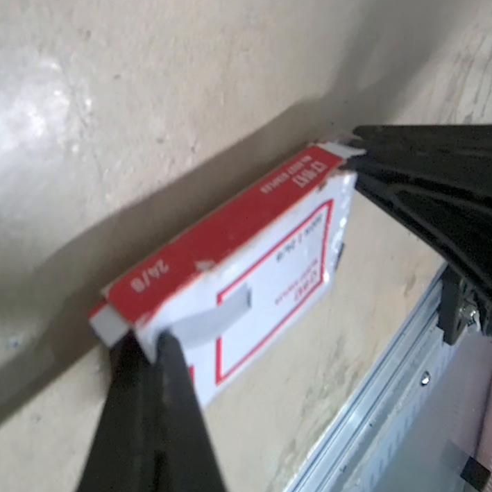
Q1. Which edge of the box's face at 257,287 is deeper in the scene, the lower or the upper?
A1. lower

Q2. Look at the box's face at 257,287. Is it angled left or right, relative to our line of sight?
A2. right

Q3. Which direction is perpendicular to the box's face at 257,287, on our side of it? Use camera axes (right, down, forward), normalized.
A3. (0.74, 0.45, -0.49)

